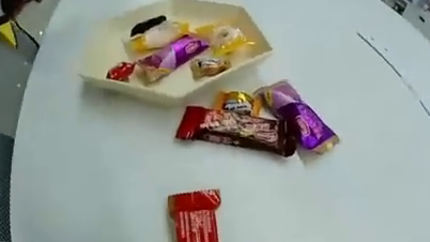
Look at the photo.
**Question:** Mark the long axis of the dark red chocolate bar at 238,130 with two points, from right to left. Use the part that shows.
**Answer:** 297,142 and 178,120

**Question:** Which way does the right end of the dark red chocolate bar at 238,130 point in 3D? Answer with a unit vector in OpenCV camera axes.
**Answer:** (0.98, 0.16, -0.12)

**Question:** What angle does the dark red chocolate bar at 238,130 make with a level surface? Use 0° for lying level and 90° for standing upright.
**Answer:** 2°.

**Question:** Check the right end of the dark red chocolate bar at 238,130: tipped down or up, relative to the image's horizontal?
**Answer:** Down.

